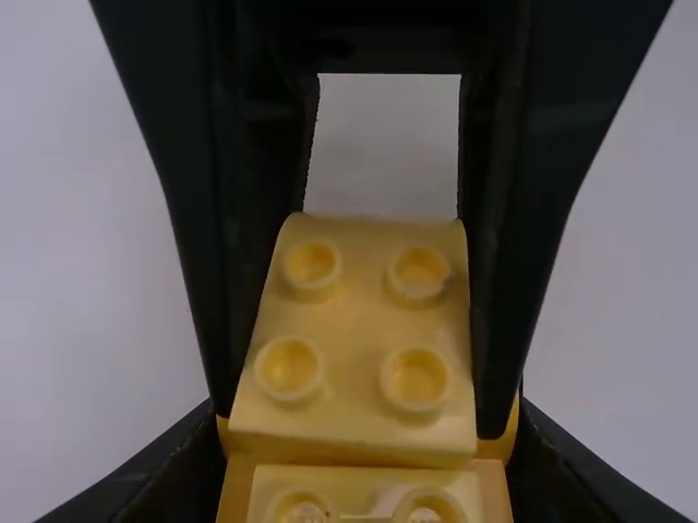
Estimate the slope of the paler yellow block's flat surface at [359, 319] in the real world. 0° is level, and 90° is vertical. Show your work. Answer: Normal (right, down, forward): [-0.04, -0.52, -0.85]
Up: [-0.03, -0.59, -0.81]
Result: 5 degrees
